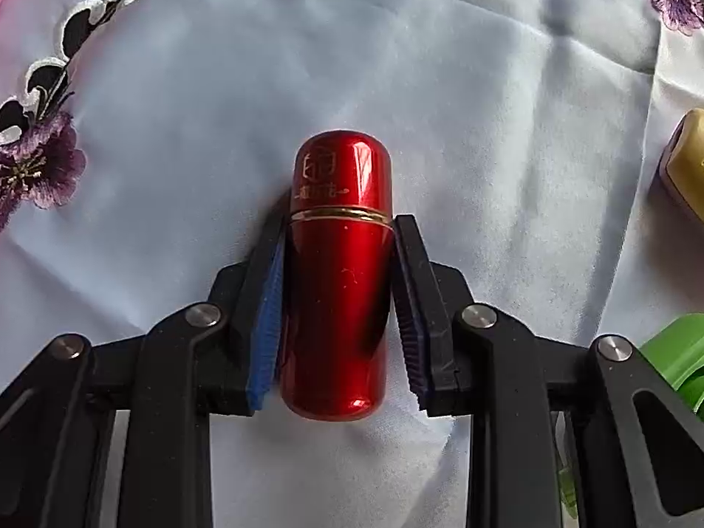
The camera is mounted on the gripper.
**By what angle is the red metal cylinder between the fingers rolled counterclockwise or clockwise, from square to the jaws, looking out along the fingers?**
CW by 4°

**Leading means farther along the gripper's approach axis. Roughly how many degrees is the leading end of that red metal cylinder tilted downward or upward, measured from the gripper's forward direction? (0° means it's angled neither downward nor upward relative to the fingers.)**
up by 55°

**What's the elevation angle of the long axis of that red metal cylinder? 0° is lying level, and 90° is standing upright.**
7°

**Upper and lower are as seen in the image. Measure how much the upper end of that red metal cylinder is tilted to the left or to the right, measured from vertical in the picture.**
right by 3°

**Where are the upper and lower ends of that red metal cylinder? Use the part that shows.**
[343, 130] and [327, 421]

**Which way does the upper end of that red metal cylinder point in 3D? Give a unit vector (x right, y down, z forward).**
x=0.05, y=-1.00, z=0.02

